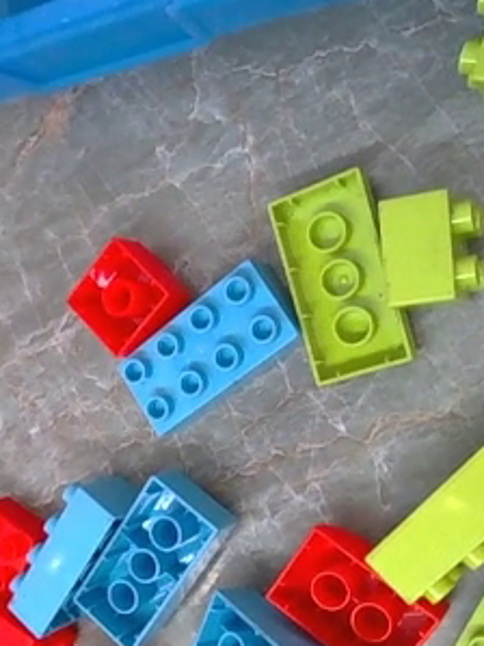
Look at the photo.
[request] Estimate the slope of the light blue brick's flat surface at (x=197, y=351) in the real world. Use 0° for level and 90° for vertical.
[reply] 1 degree
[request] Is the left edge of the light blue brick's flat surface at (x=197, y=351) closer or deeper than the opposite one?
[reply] Deeper
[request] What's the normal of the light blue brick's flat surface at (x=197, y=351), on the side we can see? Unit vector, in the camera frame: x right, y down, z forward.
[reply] (-0.40, -0.02, -0.92)
